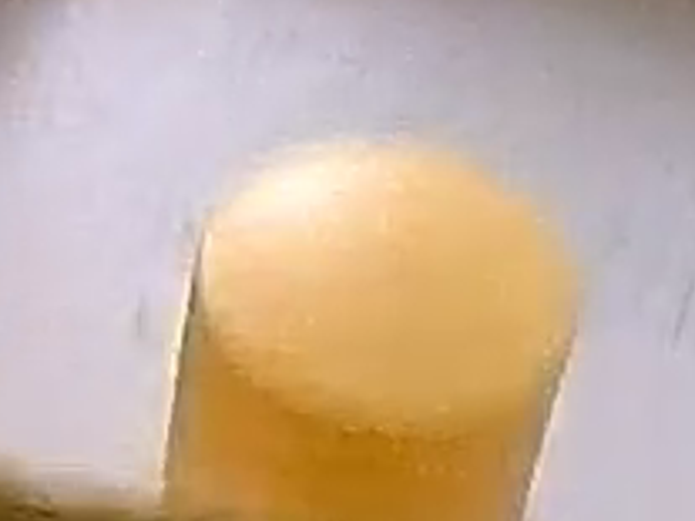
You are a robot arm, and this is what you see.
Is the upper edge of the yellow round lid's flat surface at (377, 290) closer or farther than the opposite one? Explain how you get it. Normal (right, down, forward): [0.15, -0.70, -0.70]
Result: Farther.
